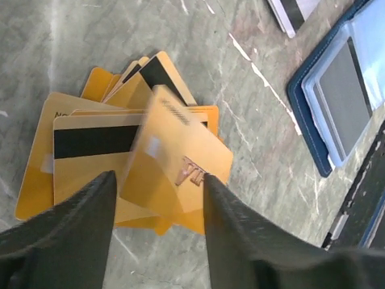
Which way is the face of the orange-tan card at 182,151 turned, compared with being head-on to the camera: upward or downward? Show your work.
Normal (right, down, forward): x=0.82, y=0.09, z=-0.57
Result: Downward
